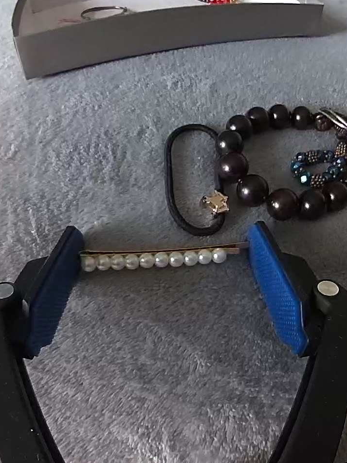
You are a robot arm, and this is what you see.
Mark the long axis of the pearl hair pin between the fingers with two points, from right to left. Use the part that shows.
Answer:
(248, 249) and (81, 262)
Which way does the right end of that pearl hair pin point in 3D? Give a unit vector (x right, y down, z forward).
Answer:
(1.00, -0.08, 0.05)
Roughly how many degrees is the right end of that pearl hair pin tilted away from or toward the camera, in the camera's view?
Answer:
1 deg away from the camera
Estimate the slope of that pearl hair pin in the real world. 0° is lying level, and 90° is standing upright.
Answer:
1 deg
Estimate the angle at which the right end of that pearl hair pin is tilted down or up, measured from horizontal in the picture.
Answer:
4 deg up
